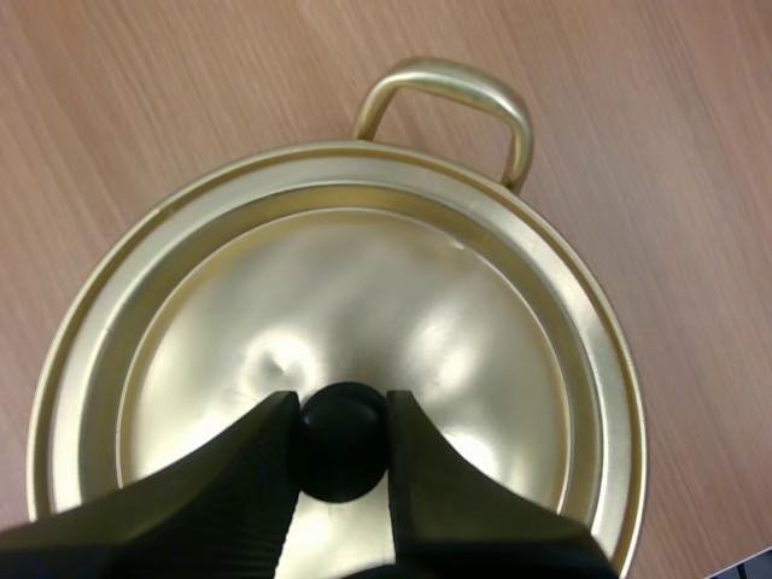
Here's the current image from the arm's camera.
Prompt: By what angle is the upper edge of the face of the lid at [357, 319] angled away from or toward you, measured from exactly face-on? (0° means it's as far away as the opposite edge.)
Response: 3° toward.

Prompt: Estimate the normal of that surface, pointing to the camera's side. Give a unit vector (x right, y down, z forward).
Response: x=0.01, y=0.00, z=-1.00

